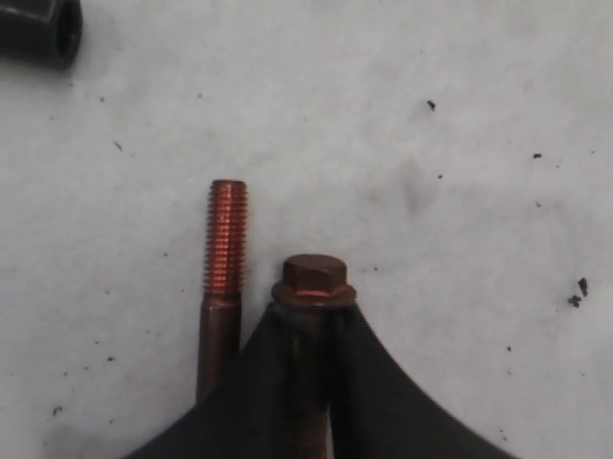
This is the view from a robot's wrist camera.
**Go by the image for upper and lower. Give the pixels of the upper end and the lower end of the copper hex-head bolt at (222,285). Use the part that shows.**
(231,180) and (213,400)

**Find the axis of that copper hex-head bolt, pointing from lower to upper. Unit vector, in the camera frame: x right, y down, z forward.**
[0.08, -1.00, -0.04]

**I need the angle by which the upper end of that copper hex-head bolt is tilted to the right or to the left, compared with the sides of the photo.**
to the right by 5°

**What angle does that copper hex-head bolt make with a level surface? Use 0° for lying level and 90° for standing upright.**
5°

